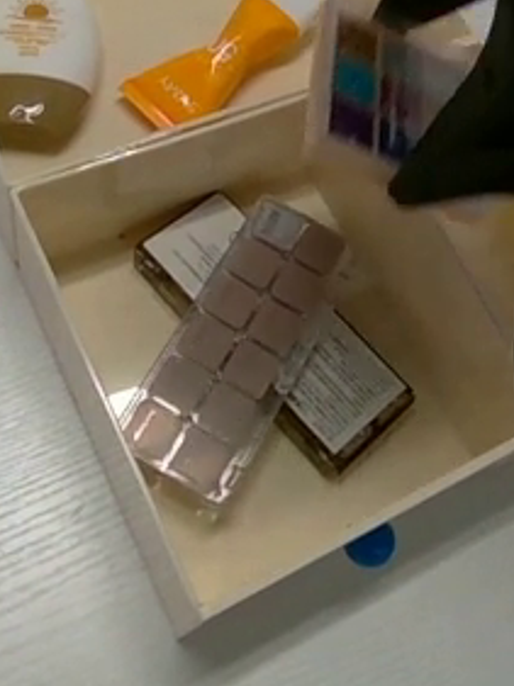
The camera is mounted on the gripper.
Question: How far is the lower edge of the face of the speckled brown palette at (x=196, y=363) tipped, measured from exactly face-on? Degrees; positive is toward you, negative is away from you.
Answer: 18

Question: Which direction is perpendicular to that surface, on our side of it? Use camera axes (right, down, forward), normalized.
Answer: x=0.18, y=-0.33, z=-0.93

